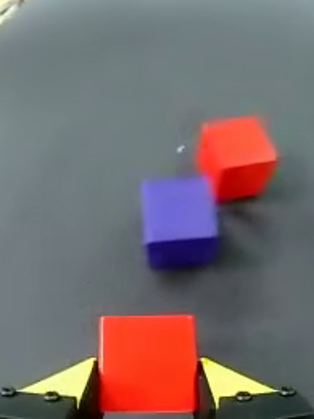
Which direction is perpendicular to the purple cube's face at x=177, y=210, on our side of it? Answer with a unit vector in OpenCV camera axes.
(-0.02, -0.48, -0.88)
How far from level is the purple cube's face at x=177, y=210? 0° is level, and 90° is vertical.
2°
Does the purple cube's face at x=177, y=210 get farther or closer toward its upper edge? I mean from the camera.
Farther
